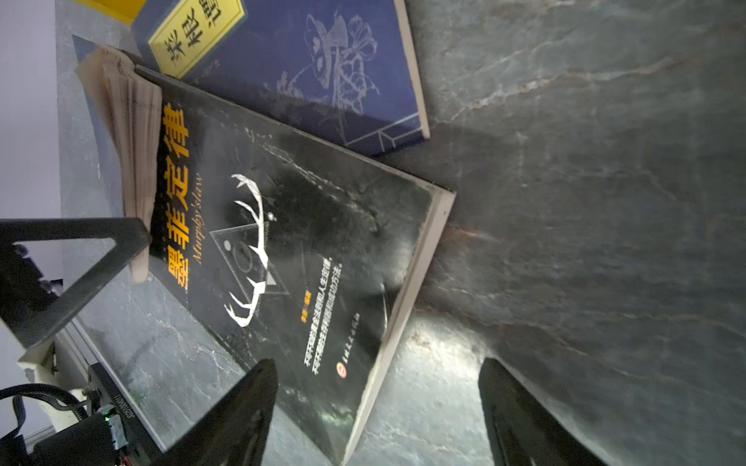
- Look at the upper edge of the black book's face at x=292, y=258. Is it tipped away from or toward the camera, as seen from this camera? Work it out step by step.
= Normal (right, down, forward): x=-0.50, y=0.19, z=-0.84
Result: toward the camera
